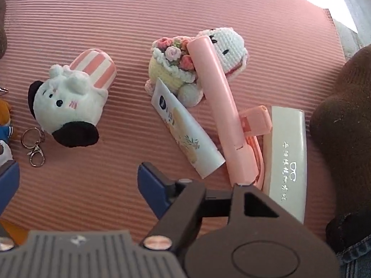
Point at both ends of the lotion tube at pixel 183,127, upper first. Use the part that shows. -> 152,83 and 213,172
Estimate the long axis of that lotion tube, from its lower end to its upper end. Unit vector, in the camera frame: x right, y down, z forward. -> x=-0.56, y=-0.80, z=0.22
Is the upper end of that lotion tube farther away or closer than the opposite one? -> farther away
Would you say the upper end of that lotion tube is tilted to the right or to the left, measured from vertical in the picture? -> left
